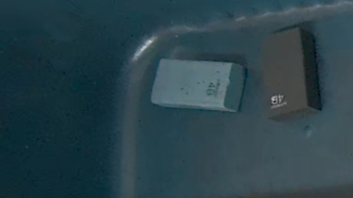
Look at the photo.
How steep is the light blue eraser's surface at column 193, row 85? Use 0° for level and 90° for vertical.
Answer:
0 deg
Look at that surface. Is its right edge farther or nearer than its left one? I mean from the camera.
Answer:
nearer
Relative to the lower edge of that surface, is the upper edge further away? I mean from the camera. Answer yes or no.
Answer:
yes
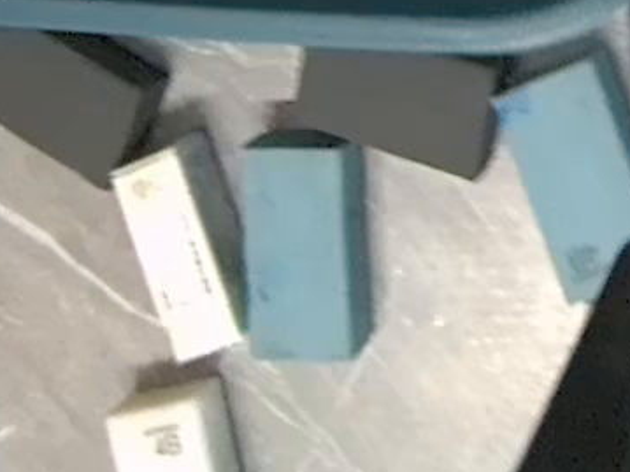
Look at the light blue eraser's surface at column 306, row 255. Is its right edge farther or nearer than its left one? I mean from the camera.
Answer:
nearer
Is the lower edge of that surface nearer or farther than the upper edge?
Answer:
farther
